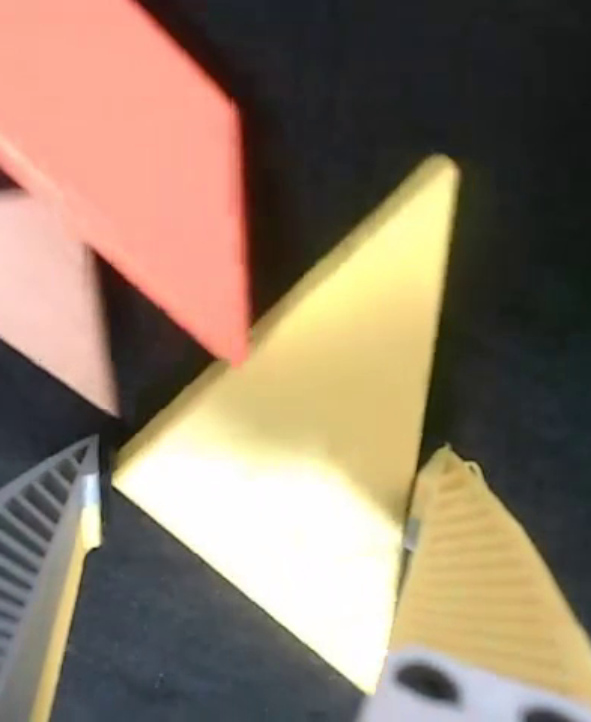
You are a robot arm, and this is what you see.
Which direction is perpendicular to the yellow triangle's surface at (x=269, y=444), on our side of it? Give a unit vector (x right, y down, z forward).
[0.17, 0.42, -0.89]
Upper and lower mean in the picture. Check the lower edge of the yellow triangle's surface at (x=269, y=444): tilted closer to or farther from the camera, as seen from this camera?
farther
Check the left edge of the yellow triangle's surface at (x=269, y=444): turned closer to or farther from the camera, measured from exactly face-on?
closer
